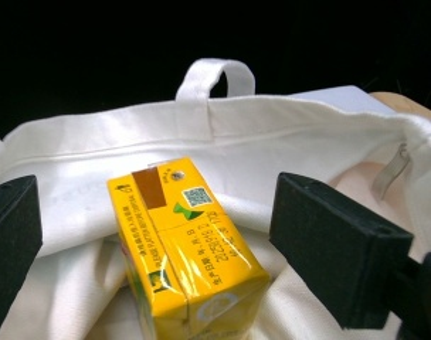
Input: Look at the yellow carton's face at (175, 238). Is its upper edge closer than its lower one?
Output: No
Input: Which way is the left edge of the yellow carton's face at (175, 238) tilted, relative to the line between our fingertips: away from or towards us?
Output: Away
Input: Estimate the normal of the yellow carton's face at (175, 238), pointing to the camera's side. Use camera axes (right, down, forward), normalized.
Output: (0.04, -0.73, -0.69)
